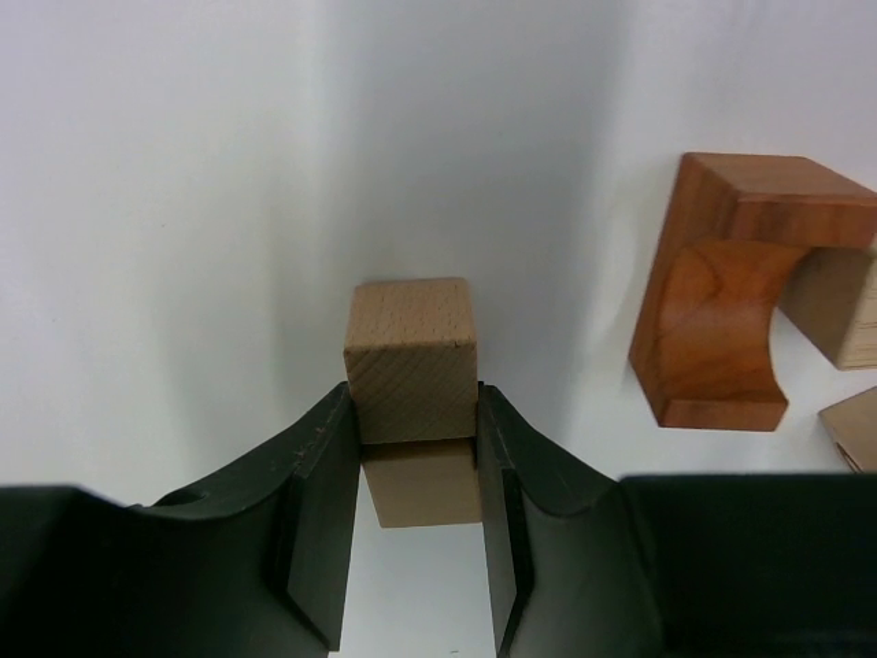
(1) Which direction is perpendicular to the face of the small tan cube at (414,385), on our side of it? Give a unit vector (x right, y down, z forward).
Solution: [-0.01, 0.56, -0.83]
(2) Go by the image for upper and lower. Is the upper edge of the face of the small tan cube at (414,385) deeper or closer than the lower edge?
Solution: closer
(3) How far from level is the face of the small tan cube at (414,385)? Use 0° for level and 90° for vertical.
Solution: 1 degree
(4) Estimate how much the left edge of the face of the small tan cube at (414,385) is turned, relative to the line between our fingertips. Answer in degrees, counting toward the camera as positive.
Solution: 0
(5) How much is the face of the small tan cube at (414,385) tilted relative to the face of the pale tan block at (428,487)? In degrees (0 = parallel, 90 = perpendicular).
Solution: 1 degree
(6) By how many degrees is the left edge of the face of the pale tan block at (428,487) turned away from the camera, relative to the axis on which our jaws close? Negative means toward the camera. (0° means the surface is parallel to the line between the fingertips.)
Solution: 0
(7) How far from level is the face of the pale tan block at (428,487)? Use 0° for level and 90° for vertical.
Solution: 2 degrees
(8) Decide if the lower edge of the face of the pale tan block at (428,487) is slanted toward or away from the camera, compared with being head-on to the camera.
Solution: away
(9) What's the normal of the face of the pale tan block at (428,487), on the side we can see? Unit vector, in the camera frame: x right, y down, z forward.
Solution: [0.01, 0.54, -0.84]
